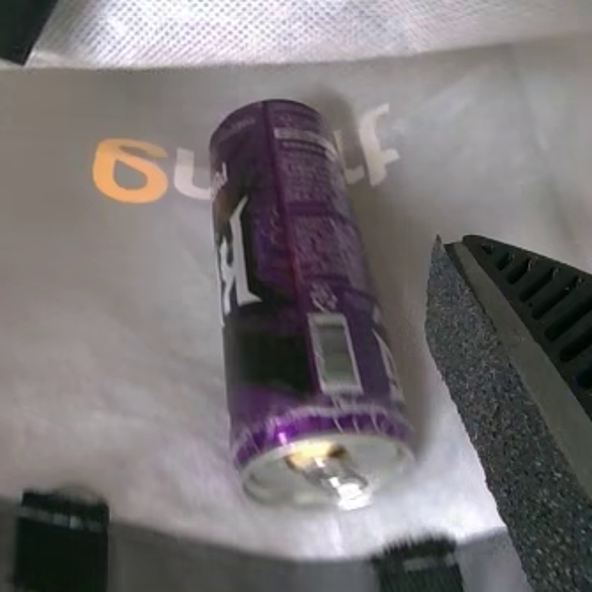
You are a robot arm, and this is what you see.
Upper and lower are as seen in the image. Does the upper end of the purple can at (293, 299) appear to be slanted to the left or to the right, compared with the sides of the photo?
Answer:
Left.
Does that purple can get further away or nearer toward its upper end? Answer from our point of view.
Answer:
Further away.
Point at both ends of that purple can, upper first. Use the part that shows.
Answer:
(259, 102) and (329, 510)
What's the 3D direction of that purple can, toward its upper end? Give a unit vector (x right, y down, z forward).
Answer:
[-0.14, -0.82, 0.56]
